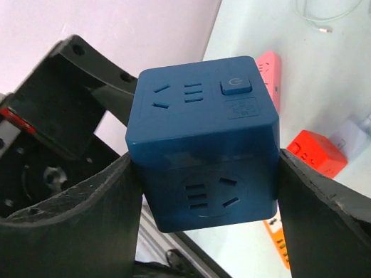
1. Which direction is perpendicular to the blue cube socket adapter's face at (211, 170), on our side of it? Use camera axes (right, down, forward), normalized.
x=-0.02, y=0.60, z=-0.80
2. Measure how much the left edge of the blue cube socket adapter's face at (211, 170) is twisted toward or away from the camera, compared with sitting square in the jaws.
3 degrees toward
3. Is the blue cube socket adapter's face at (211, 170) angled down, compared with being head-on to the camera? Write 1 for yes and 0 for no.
1
